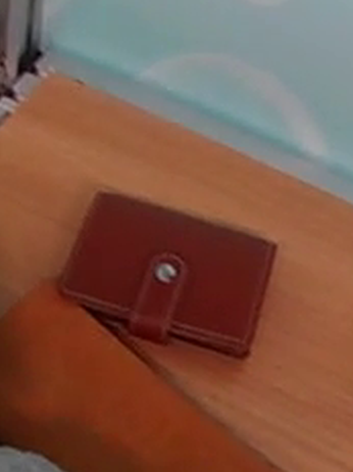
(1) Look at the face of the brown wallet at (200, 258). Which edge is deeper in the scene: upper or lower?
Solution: Upper
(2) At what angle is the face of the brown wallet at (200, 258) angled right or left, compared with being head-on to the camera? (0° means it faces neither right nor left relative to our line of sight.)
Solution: Right by 7 degrees
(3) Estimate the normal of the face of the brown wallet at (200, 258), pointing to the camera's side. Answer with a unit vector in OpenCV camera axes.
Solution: [0.08, -0.58, -0.81]
